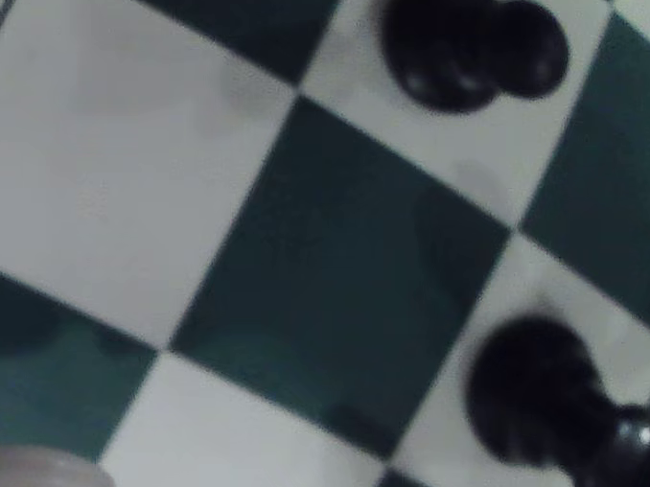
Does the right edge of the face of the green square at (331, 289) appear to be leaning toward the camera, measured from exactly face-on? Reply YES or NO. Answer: NO
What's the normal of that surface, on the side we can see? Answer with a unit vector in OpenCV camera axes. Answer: (0.30, 0.20, -0.93)
